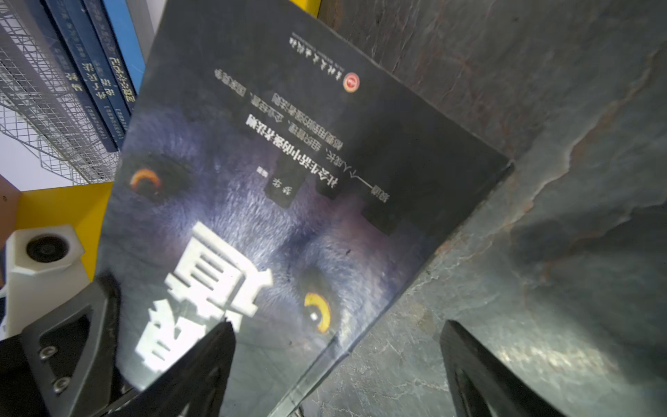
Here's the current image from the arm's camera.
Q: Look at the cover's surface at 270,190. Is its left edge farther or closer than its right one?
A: Farther.
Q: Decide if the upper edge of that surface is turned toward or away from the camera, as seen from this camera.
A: Toward.
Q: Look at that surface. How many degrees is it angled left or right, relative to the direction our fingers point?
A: 16° left.
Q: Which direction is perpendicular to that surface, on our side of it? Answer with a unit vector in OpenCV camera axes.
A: [-0.27, 0.26, -0.93]
